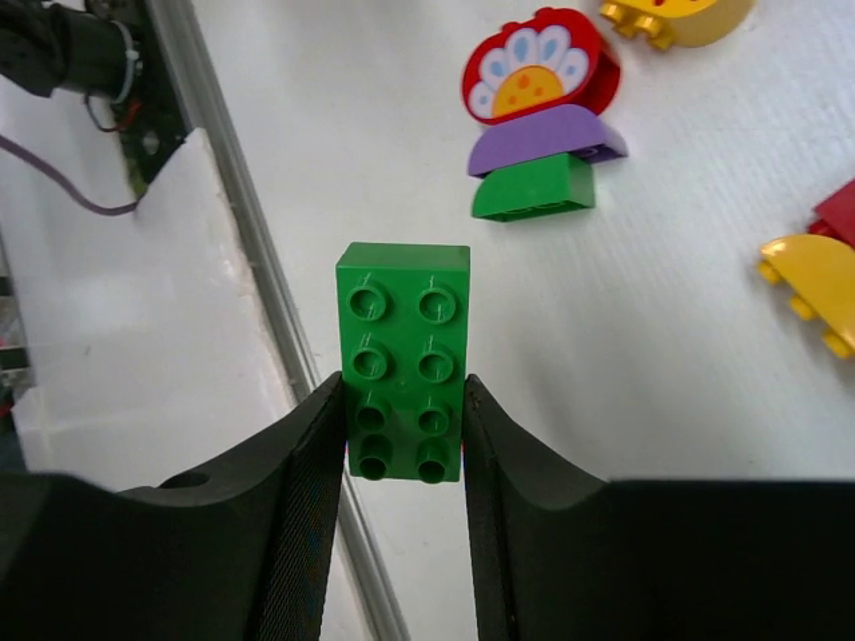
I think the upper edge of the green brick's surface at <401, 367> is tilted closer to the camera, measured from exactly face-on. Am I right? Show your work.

Normal (right, down, forward): x=-0.03, y=0.39, z=-0.92
Result: yes

